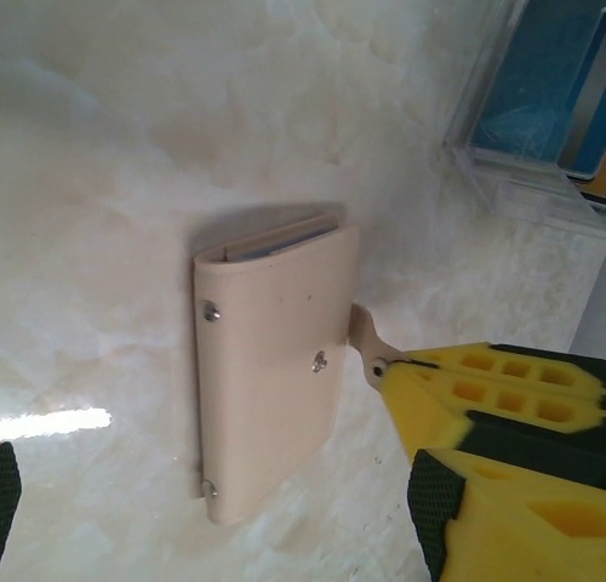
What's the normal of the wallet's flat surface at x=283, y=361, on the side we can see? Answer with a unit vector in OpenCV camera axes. x=0.81, y=0.31, z=-0.50
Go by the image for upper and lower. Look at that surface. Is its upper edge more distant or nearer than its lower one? Nearer
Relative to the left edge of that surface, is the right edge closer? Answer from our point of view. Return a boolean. False
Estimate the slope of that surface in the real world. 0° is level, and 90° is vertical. 5°
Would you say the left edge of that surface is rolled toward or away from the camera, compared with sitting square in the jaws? Toward the camera
